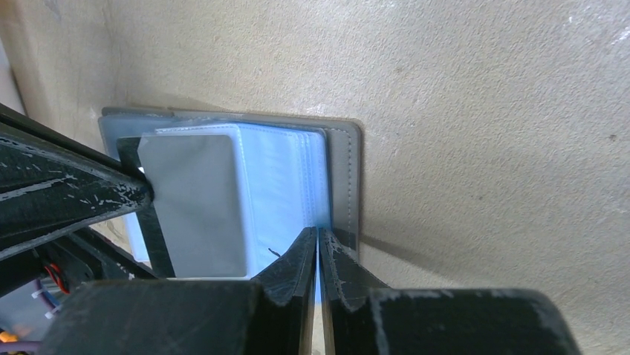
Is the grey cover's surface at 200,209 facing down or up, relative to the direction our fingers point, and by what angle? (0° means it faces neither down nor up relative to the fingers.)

up by 24 deg

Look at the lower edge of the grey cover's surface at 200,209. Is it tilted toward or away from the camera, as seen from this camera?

away

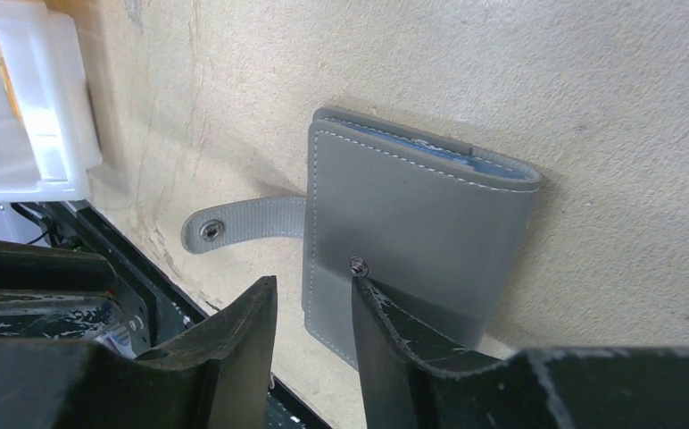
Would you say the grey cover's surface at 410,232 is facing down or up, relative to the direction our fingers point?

up

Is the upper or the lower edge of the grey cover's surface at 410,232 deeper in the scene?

lower

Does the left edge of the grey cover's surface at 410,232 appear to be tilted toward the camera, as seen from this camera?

no

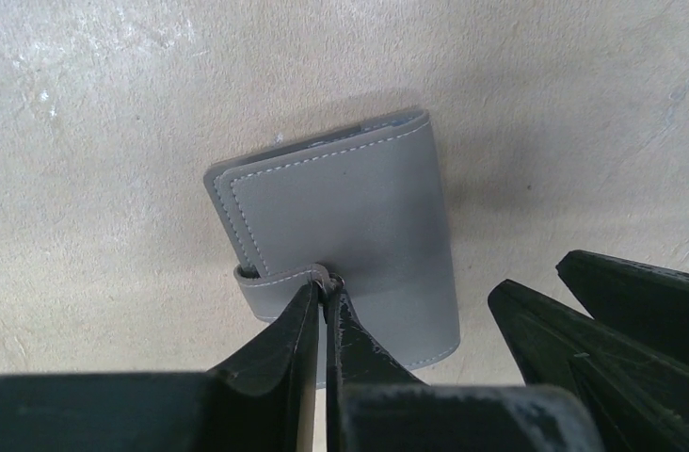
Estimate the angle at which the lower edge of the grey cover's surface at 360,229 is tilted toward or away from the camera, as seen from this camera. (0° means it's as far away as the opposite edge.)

away by 27 deg

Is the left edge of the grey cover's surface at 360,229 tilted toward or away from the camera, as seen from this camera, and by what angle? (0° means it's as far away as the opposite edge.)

toward by 11 deg

